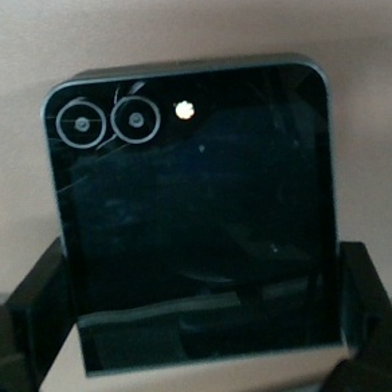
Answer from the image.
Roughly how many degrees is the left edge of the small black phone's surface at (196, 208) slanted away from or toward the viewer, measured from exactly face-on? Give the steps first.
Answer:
Normal (right, down, forward): [-0.02, 0.37, -0.93]
Result: Away from the viewer by 1 degree.
